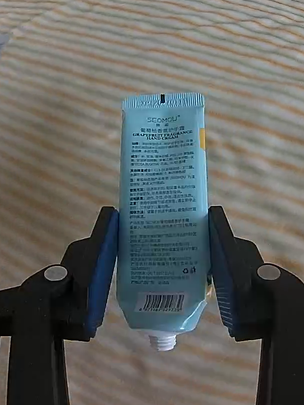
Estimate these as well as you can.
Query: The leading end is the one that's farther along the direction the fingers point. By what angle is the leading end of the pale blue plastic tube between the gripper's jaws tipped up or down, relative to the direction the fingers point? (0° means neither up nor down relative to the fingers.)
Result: up by 48°
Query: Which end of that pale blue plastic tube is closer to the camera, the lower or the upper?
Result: lower
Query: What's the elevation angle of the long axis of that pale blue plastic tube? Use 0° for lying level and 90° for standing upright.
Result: 0°
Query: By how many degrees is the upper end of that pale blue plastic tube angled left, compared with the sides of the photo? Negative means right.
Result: -1
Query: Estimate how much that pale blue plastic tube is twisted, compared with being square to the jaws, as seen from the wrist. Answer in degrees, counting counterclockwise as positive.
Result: -1
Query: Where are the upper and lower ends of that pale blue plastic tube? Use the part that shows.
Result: (164,92) and (161,350)
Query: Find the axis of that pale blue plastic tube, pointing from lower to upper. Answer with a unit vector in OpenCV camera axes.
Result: [0.03, -0.97, 0.25]
